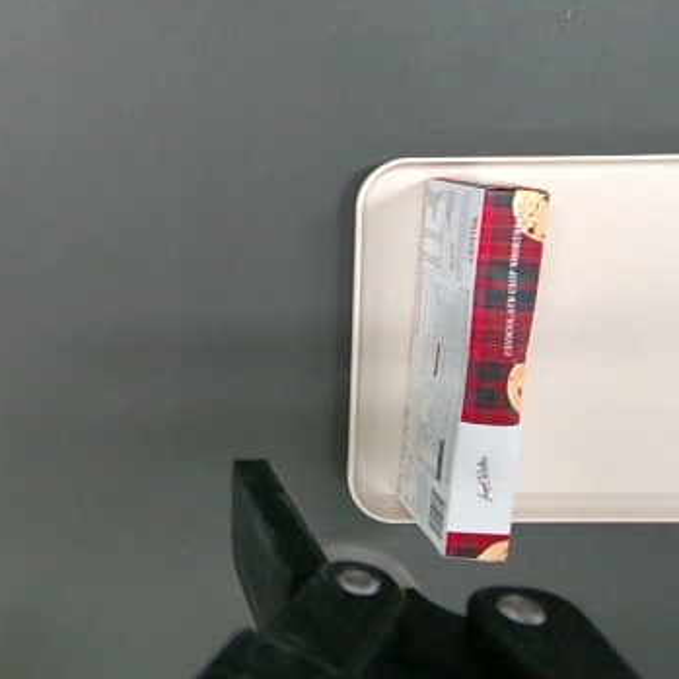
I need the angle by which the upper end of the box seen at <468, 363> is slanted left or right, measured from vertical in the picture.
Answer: 6° right.
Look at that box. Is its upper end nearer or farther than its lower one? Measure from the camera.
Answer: Nearer.
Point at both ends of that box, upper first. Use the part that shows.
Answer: <488, 181> and <447, 554>
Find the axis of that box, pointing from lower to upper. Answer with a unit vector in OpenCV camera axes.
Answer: x=0.10, y=-0.96, z=-0.25
